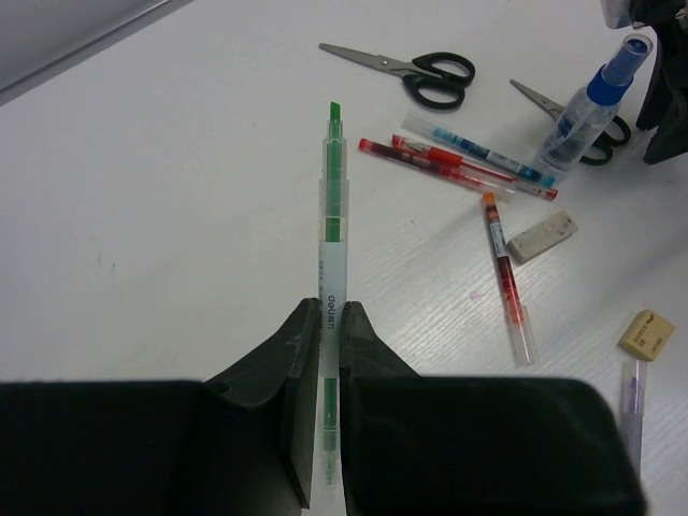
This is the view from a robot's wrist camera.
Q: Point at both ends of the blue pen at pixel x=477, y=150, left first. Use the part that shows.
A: x=405, y=118 and x=552, y=184
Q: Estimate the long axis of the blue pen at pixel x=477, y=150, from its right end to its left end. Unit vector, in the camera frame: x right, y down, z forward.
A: x=-0.84, y=-0.48, z=0.27
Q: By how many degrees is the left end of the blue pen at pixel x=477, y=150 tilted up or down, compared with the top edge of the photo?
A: 24 deg up
